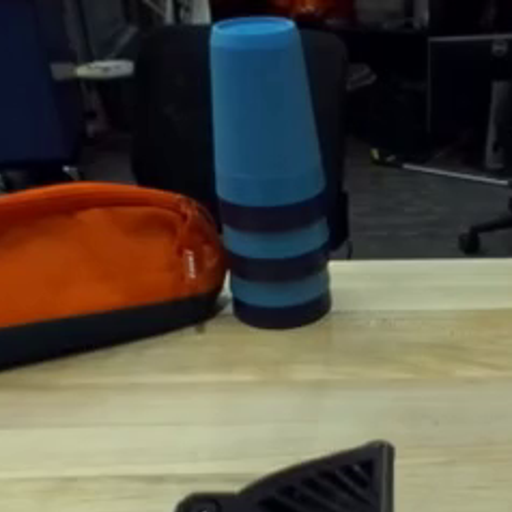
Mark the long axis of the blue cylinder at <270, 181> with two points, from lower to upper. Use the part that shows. <287, 327> and <251, 19>
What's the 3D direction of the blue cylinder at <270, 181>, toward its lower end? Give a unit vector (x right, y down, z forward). (0.11, 0.92, 0.37)
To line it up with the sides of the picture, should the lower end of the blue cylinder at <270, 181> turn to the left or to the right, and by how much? turn it 7 degrees to the left
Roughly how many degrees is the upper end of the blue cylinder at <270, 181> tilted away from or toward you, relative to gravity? 3 degrees away from me
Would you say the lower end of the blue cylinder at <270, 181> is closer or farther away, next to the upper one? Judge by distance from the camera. farther away
